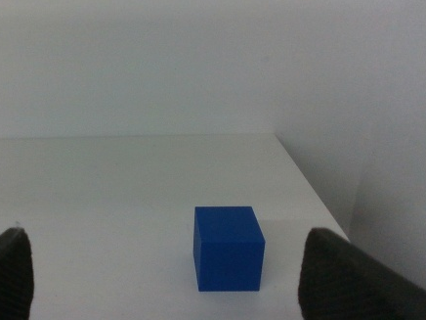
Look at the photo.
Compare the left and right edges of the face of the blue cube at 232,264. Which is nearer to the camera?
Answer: the left edge
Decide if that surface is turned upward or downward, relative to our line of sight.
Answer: downward
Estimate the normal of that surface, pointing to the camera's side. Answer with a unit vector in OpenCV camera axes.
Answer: [0.17, 0.50, -0.85]
